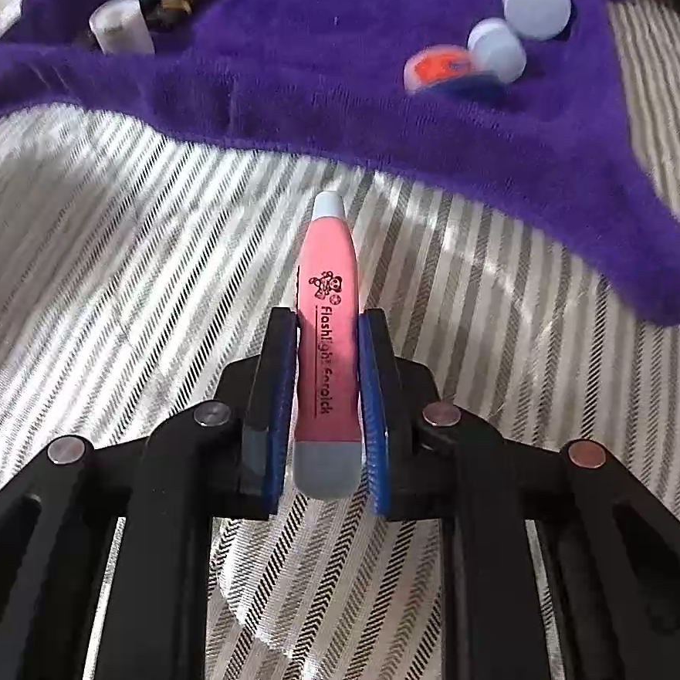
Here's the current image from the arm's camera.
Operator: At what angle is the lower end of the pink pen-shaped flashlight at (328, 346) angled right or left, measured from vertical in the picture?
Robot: 0°
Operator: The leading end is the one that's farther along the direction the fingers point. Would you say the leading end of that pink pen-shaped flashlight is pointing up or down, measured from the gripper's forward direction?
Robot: up
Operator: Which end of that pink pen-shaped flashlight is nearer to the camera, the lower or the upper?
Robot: the lower end
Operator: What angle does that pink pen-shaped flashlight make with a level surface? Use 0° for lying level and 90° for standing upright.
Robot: 5°
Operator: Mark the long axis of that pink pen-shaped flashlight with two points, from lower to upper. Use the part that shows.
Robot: (328, 500) and (328, 191)
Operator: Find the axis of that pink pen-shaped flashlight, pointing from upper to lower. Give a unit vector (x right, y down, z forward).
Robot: [0.01, 0.97, -0.25]
